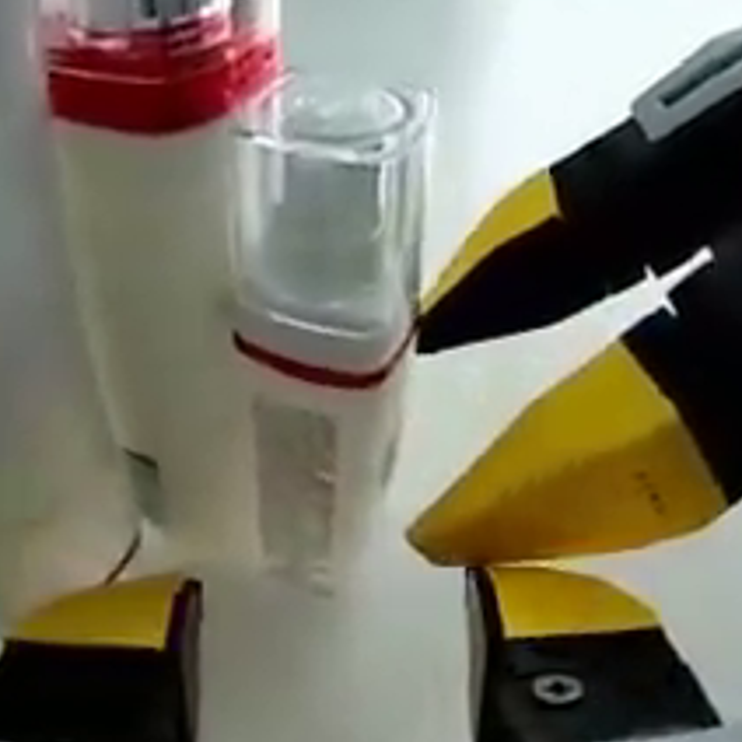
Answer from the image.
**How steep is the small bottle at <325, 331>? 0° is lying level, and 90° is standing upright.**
84 deg

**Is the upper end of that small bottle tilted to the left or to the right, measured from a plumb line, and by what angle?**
2 deg to the left

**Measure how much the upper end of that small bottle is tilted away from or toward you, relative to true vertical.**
6 deg away from me

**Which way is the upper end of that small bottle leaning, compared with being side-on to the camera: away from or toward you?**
toward me

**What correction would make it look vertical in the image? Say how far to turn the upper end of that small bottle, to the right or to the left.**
turn it 1 deg to the left

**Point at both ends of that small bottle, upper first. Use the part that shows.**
<328, 75> and <323, 586>

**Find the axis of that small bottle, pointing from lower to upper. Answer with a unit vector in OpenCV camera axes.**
[0.04, -0.77, -0.63]

